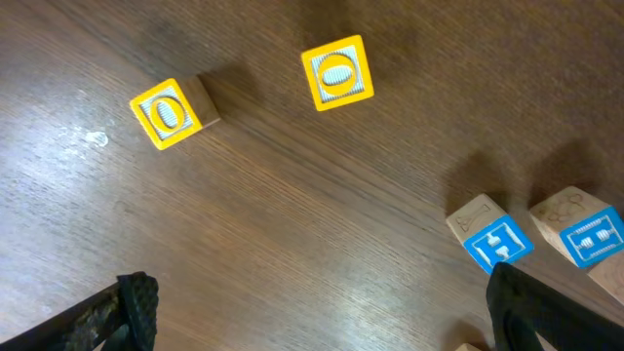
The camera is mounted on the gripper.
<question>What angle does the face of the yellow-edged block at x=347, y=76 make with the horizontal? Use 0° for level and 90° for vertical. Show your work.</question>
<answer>Normal (right, down, forward): (-0.07, 0.32, -0.95)
Up: (-0.07, 0.33, -0.94)
Result: 1 degree</answer>
